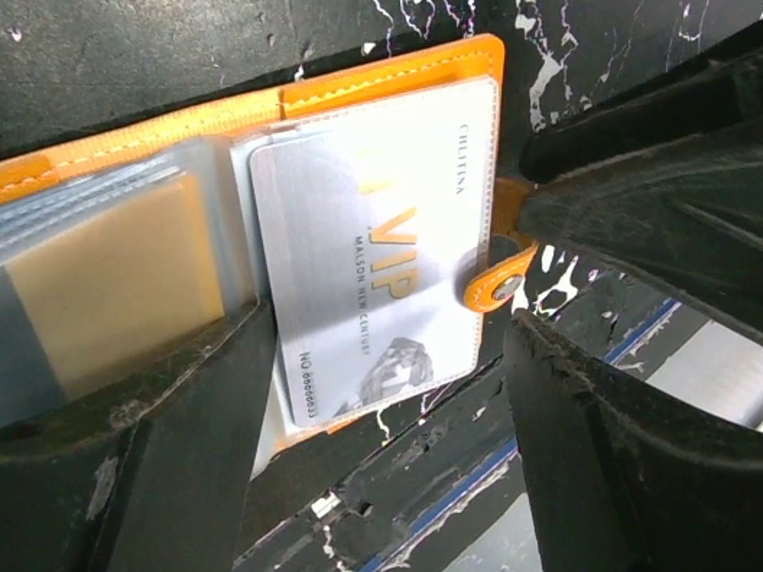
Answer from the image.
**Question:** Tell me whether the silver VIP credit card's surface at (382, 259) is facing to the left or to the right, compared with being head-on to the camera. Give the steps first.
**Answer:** Normal (right, down, forward): (0.49, 0.53, -0.69)
Result: Right

